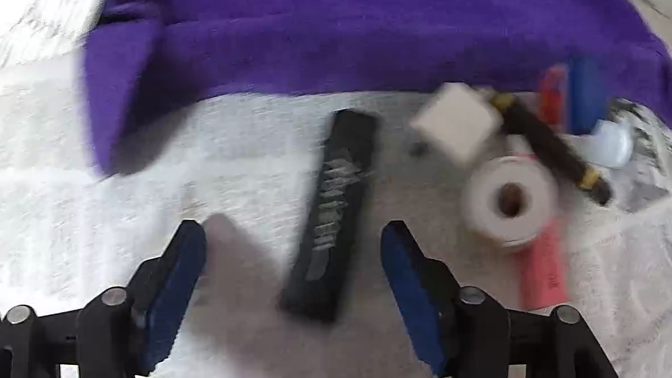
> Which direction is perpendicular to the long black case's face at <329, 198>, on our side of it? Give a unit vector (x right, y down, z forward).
x=-0.01, y=-0.34, z=-0.94
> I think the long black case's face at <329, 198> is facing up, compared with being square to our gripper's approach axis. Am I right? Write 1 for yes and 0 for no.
1
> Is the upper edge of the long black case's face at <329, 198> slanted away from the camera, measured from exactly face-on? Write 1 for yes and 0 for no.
1
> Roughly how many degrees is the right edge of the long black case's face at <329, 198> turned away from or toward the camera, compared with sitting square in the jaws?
8° toward
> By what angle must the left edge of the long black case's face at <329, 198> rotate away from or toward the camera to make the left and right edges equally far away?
Turn it 2° toward the camera
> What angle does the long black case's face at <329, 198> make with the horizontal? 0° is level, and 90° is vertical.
7°
